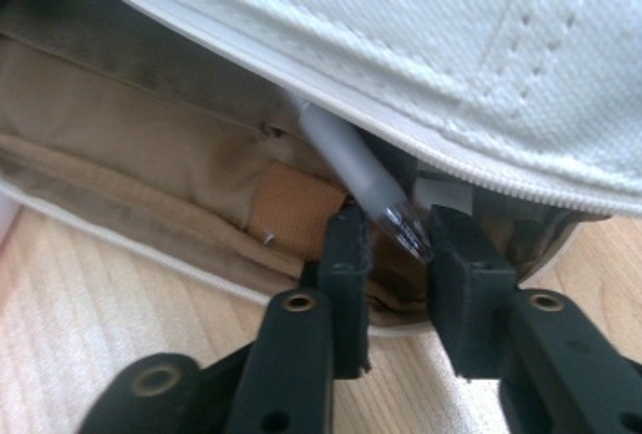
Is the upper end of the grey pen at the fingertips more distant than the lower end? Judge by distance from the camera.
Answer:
yep
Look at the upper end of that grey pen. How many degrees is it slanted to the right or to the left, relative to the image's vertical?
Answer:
39° left
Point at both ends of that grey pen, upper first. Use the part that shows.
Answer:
(294,91) and (430,258)
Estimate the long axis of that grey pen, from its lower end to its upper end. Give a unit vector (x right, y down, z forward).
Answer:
[-0.58, -0.77, 0.26]
